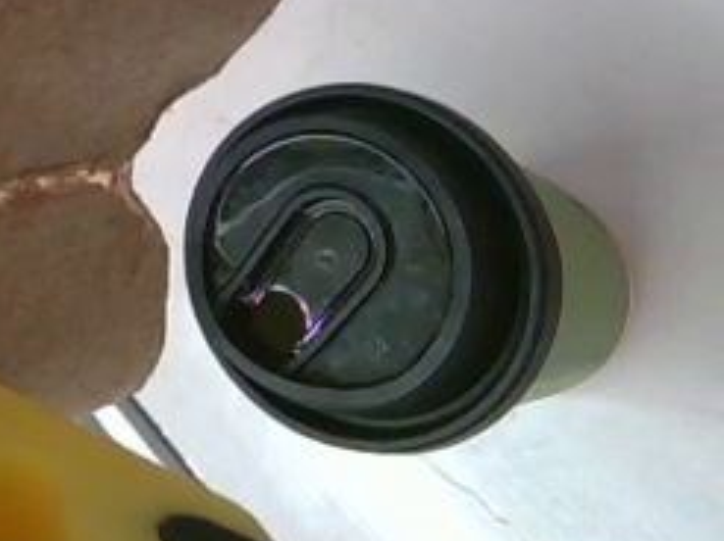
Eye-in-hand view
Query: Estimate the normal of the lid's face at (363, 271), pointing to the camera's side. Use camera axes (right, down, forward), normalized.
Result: x=-0.44, y=0.00, z=-0.90
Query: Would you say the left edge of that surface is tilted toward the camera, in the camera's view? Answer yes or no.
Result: no
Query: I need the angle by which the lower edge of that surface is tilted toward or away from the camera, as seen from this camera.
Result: 0 degrees
